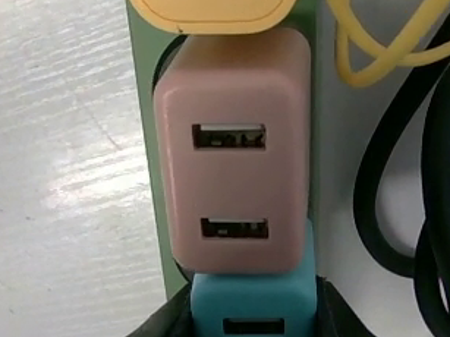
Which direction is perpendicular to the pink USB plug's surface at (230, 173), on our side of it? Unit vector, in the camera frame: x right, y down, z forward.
x=-0.10, y=0.44, z=-0.89

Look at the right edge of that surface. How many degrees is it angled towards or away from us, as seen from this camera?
Towards us by 6 deg

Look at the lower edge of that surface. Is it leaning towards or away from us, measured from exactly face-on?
Away from us

